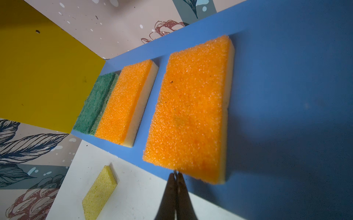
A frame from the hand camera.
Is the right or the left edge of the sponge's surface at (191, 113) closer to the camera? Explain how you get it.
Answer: Normal (right, down, forward): (-0.54, -0.37, -0.76)
Result: The right edge.
